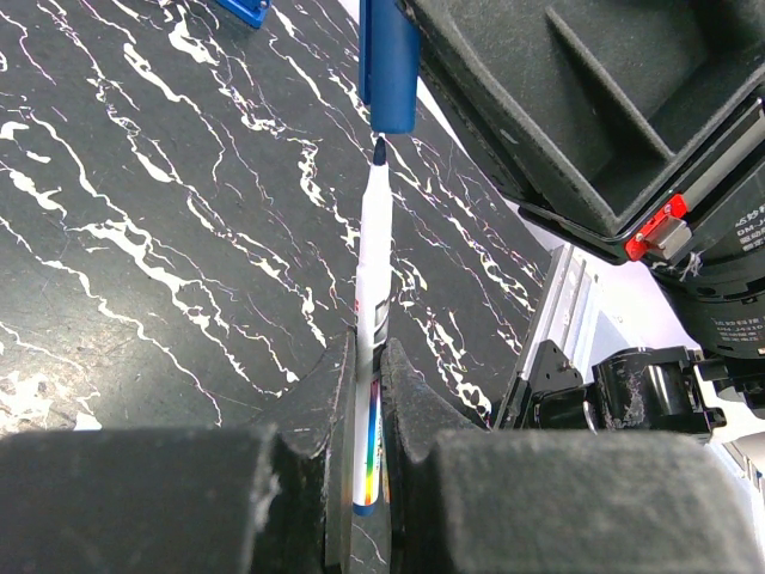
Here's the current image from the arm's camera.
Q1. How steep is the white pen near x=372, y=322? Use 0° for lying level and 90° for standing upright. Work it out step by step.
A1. Ends: upper x=380, y=138; lower x=364, y=514
Axis, lower to upper (right, down, forward): [0.05, -0.96, -0.28]
Up: [0.61, -0.38, -0.70]
Result: 36 degrees

